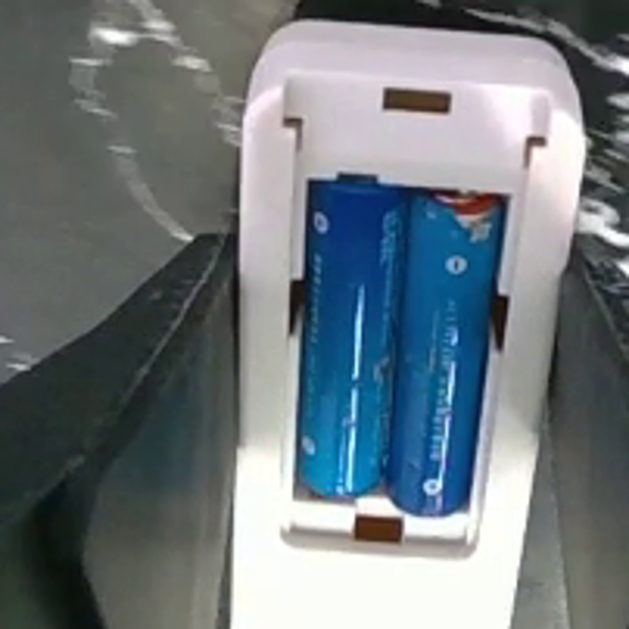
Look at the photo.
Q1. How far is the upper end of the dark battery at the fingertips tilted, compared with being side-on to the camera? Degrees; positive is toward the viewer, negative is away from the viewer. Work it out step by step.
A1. Ends: upper (364,181); lower (334,497)
Axis, lower to upper (right, down, forward): x=0.07, y=-0.87, z=-0.49
Result: 31

